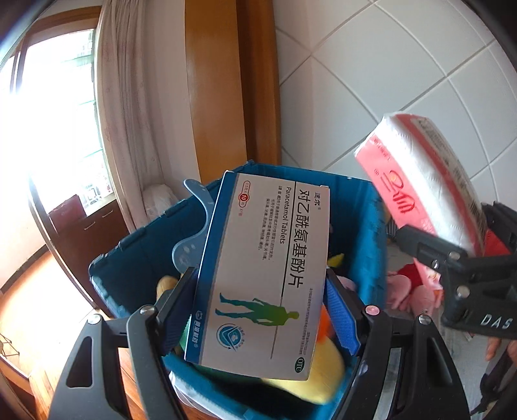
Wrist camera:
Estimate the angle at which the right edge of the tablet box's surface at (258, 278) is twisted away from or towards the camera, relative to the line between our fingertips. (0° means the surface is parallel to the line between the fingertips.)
0 deg

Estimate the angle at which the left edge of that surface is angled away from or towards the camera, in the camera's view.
towards by 1 deg

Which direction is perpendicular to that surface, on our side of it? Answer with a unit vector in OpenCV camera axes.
x=0.02, y=-0.43, z=-0.90

